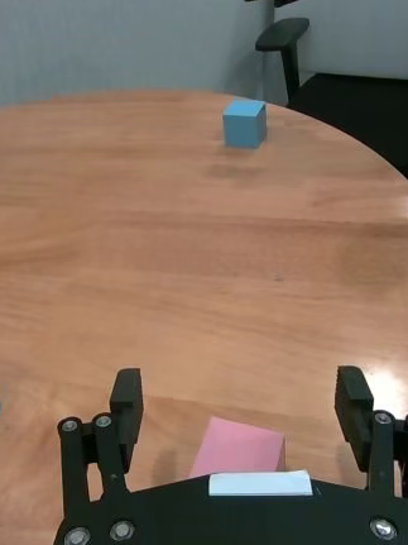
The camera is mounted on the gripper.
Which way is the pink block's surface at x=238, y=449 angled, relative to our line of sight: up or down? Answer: up
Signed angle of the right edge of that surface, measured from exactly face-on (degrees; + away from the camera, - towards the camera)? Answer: -5
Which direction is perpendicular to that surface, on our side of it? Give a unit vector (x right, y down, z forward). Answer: (-0.13, -0.76, -0.63)
